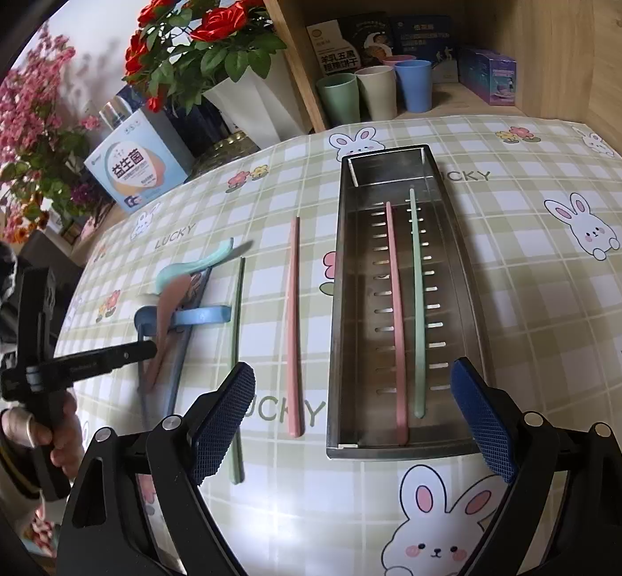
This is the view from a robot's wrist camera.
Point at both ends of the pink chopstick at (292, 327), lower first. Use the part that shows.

(295, 437) and (296, 217)

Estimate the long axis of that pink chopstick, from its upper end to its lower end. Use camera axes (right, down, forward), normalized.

[0.02, 0.82, -0.58]

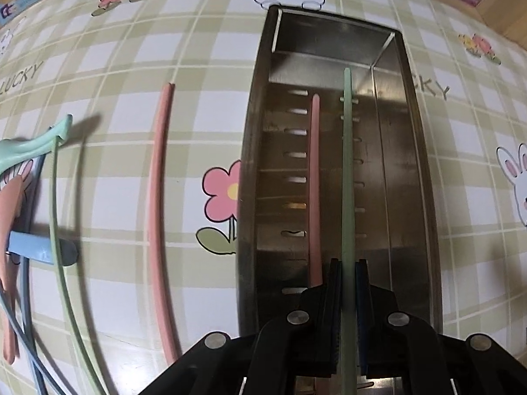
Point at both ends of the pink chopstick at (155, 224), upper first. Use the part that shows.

(170, 83) and (175, 364)

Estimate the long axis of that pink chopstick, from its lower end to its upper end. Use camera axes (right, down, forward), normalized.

[-0.08, -0.96, 0.26]

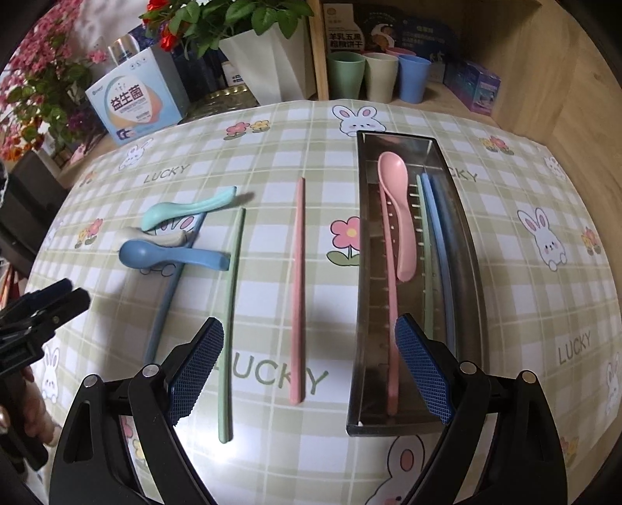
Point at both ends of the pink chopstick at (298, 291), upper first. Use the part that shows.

(301, 177) and (297, 404)

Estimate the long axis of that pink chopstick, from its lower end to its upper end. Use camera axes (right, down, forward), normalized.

[0.00, -0.86, 0.51]

